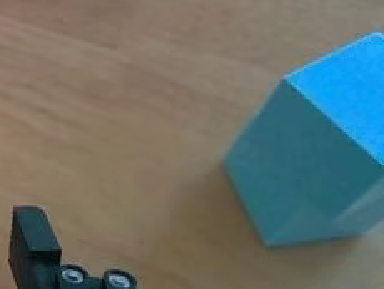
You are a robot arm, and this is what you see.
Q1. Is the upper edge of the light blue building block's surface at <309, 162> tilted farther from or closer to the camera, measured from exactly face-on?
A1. Closer.

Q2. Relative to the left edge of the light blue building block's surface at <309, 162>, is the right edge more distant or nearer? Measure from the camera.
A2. Nearer.

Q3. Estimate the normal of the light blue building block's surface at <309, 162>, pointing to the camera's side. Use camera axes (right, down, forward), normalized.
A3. (-0.78, 0.42, -0.46)

